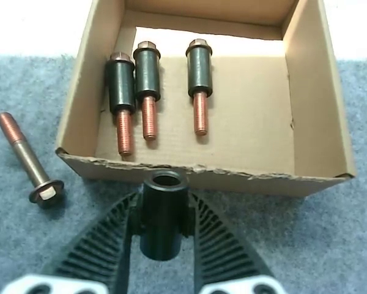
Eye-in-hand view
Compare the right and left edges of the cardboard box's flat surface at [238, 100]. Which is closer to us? left
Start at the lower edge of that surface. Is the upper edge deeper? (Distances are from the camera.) yes
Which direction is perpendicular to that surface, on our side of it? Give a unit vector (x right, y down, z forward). [0.10, -0.37, -0.92]
